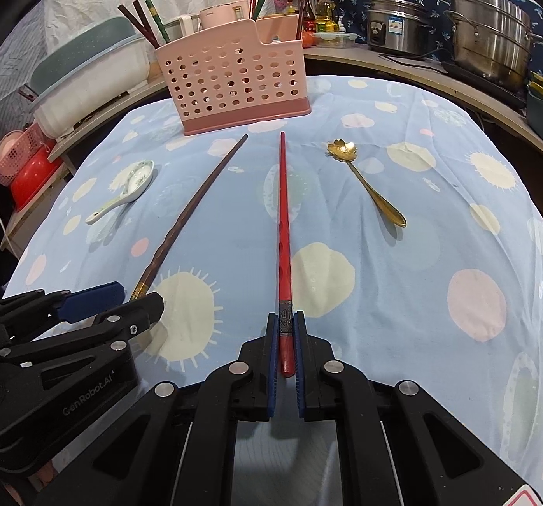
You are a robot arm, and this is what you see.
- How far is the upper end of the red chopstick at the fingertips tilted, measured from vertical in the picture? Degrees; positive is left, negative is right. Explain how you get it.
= Ends: upper (282, 131); lower (287, 378)
Result: 1
